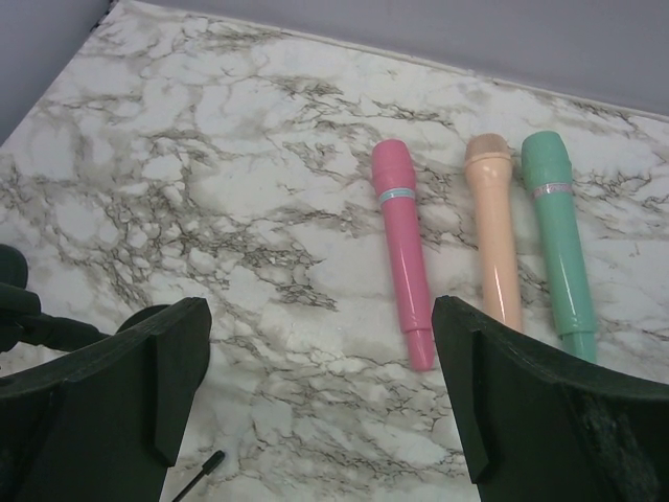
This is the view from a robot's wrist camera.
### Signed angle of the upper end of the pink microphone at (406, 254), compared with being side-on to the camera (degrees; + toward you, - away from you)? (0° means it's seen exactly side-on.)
-18

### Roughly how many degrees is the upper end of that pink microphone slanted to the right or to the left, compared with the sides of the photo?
To the left by 9°

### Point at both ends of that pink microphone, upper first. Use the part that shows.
(388, 140) and (424, 370)

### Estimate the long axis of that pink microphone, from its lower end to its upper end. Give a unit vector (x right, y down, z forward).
x=-0.10, y=-0.95, z=0.31

